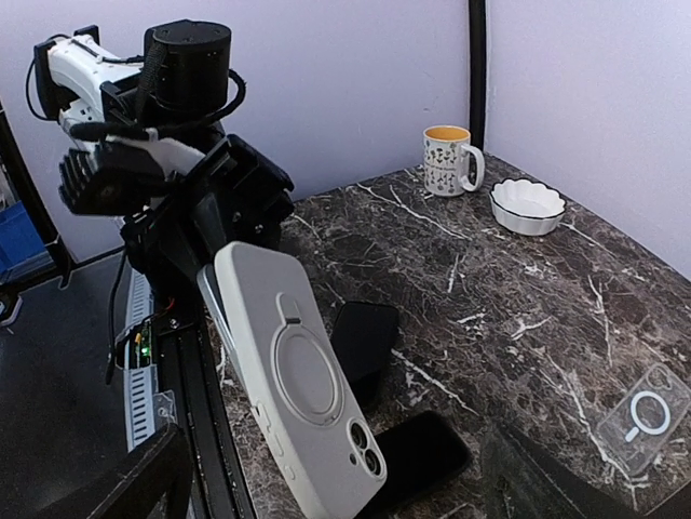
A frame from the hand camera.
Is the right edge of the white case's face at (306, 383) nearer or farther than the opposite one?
Farther
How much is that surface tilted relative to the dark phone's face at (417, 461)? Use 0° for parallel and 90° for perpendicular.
58°
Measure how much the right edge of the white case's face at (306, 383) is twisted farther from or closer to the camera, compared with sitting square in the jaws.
Farther by 53°
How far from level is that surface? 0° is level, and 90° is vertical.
59°
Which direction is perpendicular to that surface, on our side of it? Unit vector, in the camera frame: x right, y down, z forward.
x=0.80, y=-0.48, z=-0.35
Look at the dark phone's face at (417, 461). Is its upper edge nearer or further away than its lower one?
Further away
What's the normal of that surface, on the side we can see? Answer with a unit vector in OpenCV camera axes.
x=-0.07, y=-0.79, z=-0.61
